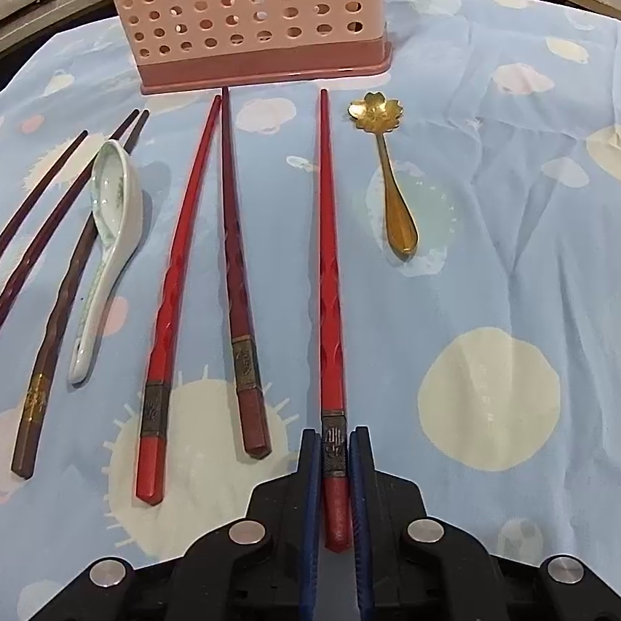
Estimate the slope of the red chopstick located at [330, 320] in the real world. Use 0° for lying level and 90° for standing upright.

2°

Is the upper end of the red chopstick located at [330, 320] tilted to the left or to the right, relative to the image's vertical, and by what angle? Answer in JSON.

{"direction": "left", "degrees": 2}

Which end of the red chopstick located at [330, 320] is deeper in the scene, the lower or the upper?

the upper end

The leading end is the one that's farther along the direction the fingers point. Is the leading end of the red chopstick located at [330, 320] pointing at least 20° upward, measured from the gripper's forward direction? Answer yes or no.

yes

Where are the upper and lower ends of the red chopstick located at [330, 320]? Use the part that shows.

[323, 89] and [338, 552]

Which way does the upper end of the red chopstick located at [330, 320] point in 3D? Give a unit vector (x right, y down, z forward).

(0.00, -0.79, 0.61)

